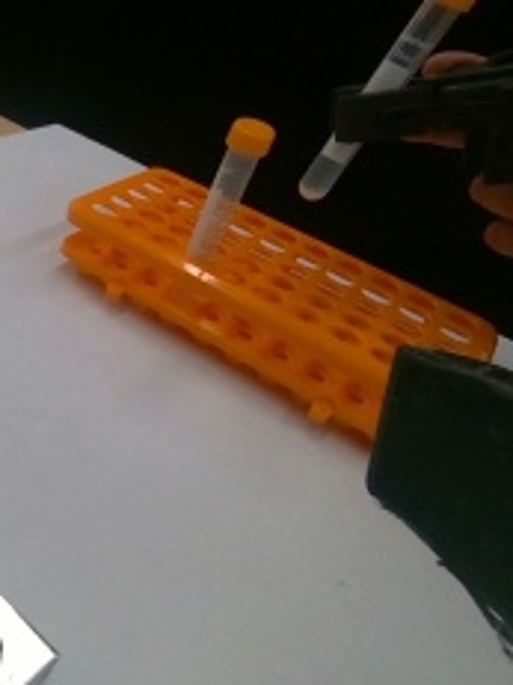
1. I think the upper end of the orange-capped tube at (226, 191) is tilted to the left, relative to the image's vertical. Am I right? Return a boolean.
false
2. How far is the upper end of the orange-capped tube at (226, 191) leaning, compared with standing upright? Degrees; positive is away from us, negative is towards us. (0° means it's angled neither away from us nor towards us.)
-8
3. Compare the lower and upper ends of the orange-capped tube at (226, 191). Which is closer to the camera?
upper
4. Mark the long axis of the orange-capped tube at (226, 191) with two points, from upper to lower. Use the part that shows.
(258, 119) and (196, 259)
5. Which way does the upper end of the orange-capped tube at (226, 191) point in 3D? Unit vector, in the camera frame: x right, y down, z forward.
(0.39, -0.70, -0.60)
